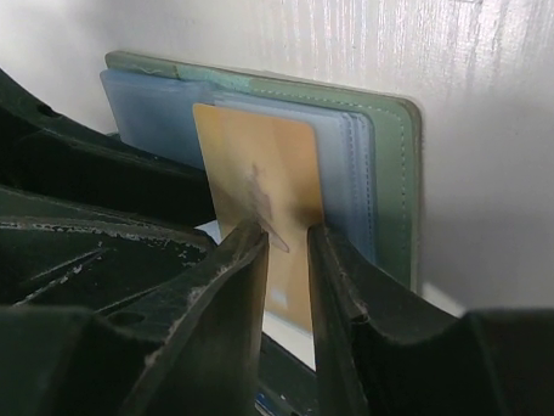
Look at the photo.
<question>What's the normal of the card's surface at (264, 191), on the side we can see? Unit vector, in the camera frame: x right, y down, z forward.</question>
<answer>[-0.67, 0.46, -0.59]</answer>
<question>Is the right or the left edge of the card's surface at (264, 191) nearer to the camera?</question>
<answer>Right.</answer>
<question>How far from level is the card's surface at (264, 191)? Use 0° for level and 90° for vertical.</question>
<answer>3 degrees.</answer>
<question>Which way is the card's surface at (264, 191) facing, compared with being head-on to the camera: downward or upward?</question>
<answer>Down.</answer>
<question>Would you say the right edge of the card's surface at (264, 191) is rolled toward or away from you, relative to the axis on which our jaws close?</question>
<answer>Toward.</answer>
